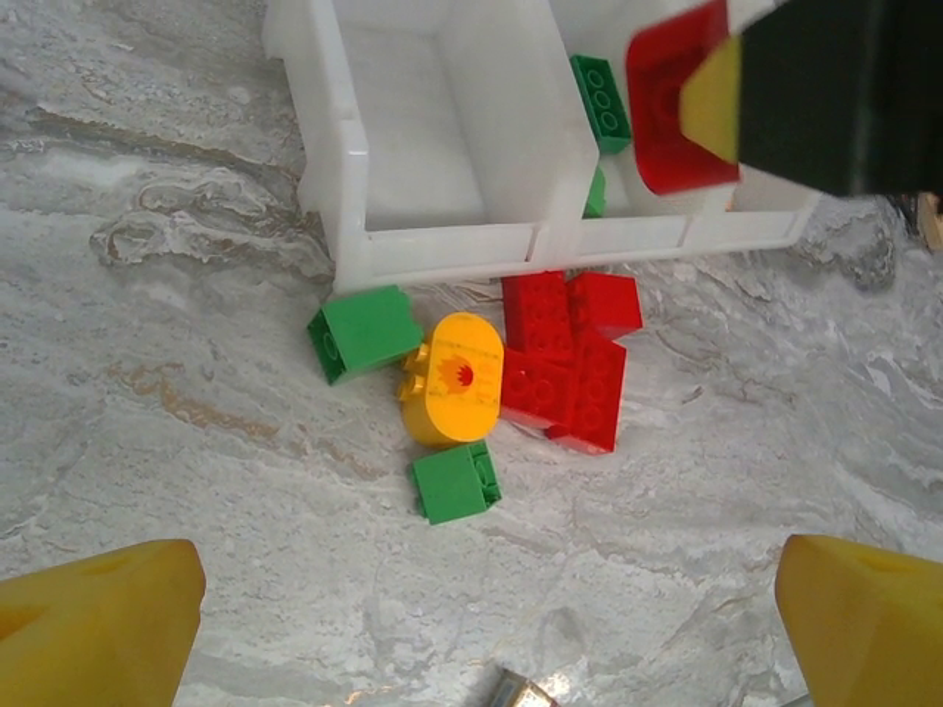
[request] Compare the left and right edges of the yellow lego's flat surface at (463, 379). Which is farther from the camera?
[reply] The right edge.
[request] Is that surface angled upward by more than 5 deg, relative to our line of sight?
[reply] Yes.
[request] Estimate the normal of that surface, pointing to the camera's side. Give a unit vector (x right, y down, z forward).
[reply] x=0.41, y=-0.26, z=-0.87
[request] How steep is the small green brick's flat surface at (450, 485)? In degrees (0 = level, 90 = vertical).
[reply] 47 deg.
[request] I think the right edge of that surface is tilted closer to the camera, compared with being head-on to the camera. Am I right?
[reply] Yes.
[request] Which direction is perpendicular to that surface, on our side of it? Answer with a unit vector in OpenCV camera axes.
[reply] x=-0.31, y=-0.03, z=-0.95
